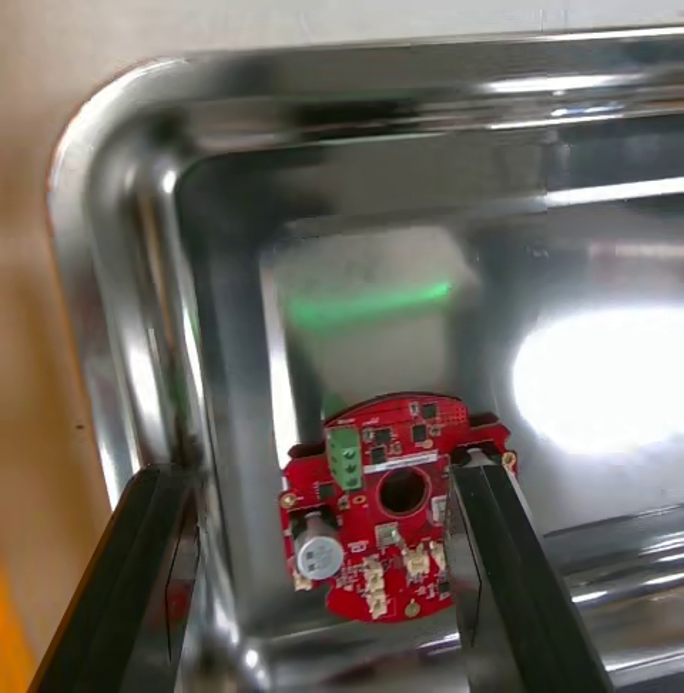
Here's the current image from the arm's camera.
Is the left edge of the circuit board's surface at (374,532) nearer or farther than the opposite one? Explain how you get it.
Normal (right, down, forward): (0.18, 0.30, -0.94)
Result: nearer
